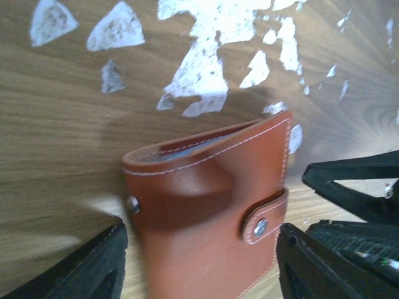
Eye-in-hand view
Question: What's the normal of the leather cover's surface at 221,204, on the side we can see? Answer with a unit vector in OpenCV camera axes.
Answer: [0.59, 0.32, -0.74]

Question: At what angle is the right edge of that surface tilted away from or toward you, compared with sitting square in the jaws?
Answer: Away from me by 36 deg.

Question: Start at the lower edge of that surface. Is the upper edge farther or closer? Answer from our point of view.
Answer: Closer.

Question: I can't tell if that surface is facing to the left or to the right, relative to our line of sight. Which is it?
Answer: To the right.

